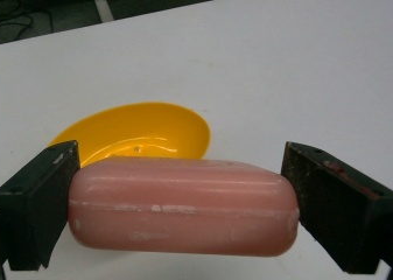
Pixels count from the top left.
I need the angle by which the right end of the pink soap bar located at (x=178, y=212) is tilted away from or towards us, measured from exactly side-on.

5 degrees away from us.

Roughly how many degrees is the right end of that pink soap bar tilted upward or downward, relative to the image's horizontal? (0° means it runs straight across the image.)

5 degrees downward.

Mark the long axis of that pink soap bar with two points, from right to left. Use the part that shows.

(x=298, y=222) and (x=68, y=202)

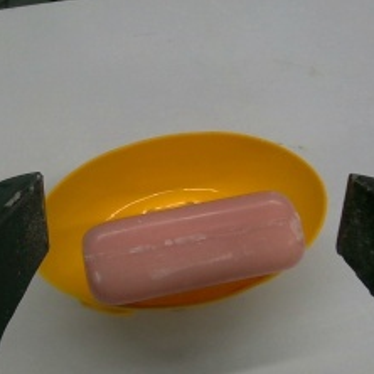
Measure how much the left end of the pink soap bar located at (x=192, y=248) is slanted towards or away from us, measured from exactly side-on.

8 degrees towards us.

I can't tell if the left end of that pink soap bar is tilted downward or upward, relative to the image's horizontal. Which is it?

Downward.

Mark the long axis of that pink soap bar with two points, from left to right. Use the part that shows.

(x=86, y=271) and (x=301, y=225)

